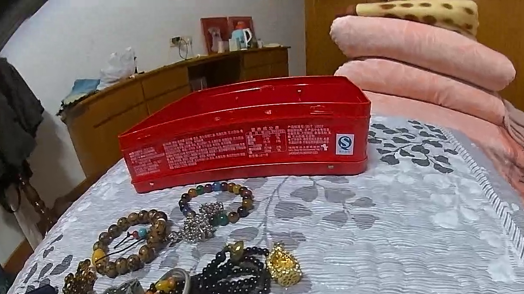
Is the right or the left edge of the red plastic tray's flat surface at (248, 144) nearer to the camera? the right edge
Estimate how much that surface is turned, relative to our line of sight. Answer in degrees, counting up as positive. -21
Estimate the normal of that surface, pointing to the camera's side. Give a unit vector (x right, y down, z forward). (-0.16, 0.35, -0.92)
